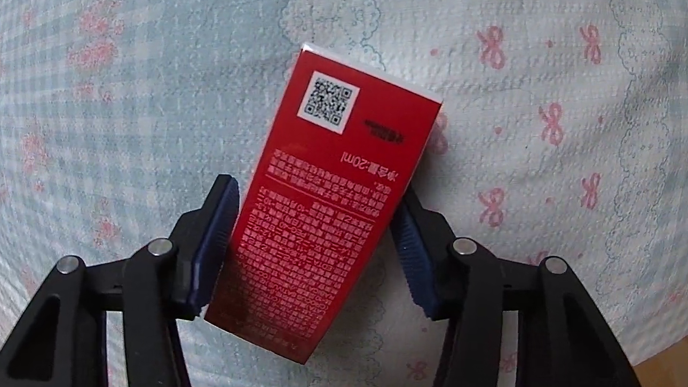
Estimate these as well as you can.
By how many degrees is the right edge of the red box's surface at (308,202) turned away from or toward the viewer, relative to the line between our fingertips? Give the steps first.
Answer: Normal (right, down, forward): x=-0.07, y=0.30, z=-0.95
Line between the fingertips: x=0.99, y=-0.01, z=0.11
Result: Toward by 10°
